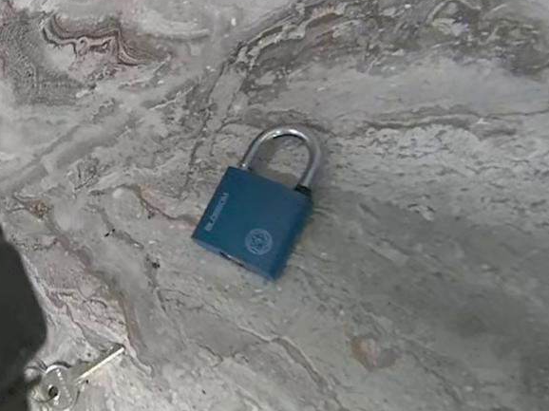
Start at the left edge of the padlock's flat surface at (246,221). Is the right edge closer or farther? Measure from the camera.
closer
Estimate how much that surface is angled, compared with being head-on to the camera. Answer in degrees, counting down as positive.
-20
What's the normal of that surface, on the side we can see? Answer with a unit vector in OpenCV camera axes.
(-0.19, -0.36, -0.91)
